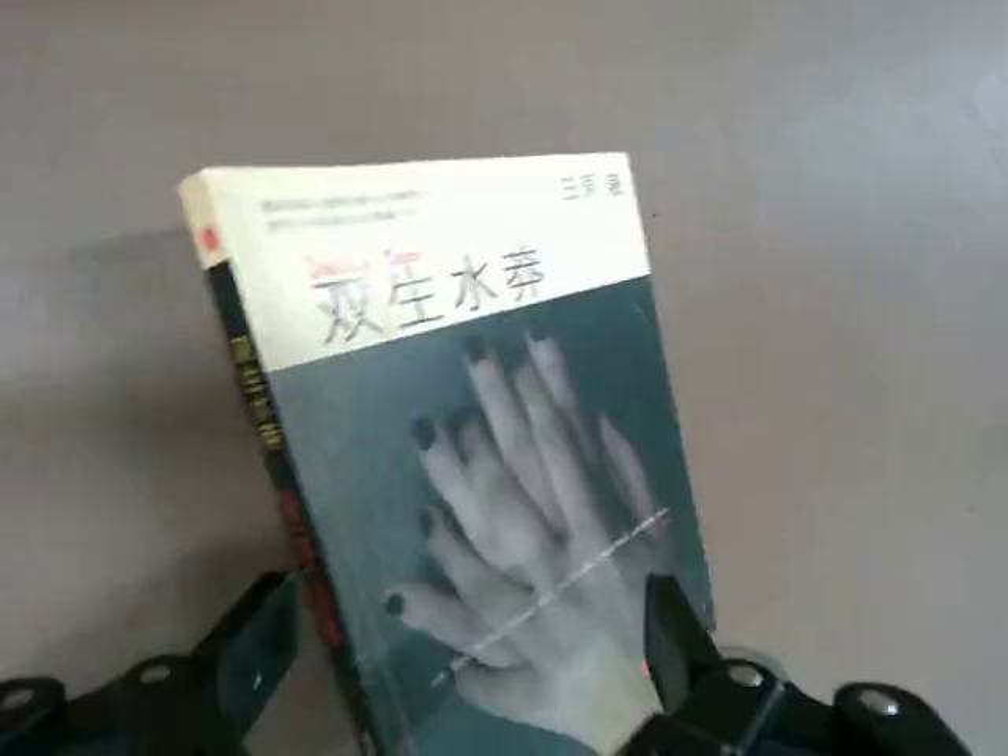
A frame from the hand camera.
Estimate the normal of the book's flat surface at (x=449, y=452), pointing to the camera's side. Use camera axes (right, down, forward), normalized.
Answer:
(0.66, -0.10, -0.75)
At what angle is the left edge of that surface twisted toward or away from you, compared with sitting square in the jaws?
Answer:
42° toward
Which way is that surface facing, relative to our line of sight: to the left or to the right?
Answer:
right
